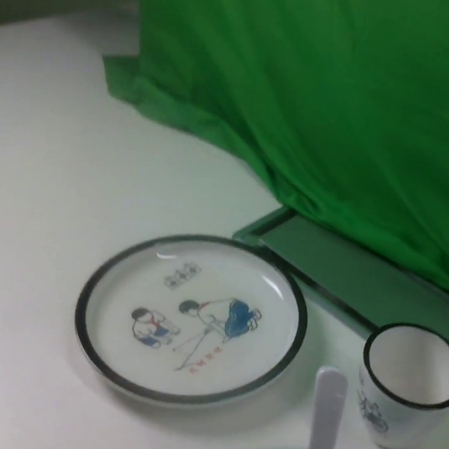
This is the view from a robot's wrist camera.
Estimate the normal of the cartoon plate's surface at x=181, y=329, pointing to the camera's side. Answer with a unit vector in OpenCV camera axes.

(0.06, -0.76, -0.64)

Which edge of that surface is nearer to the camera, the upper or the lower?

Lower

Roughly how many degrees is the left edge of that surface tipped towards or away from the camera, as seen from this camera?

0°

